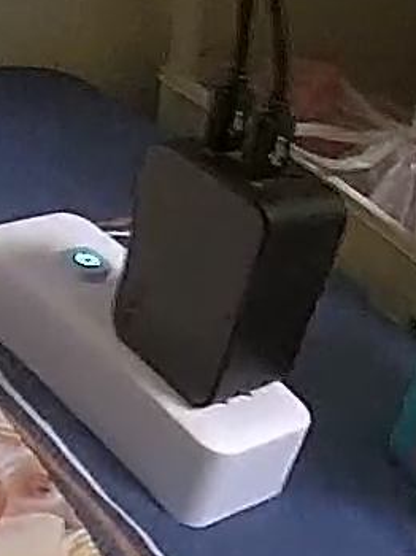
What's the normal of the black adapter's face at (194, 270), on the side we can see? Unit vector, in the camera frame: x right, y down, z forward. [-0.62, 0.24, -0.75]
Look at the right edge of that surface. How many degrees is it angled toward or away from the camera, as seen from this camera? 40 degrees toward
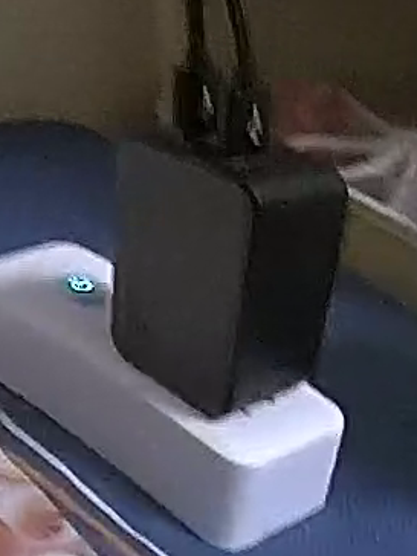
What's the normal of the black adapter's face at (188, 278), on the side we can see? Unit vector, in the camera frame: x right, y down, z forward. [-0.62, 0.26, -0.74]
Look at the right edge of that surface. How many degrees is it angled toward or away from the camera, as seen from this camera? 41 degrees toward
